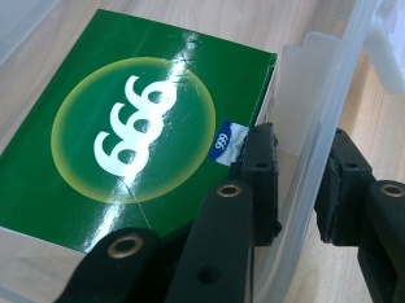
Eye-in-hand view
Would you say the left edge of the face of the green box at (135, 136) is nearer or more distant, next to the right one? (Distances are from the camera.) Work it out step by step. Normal (right, down, forward): [-0.18, -0.33, -0.93]
Result: More distant
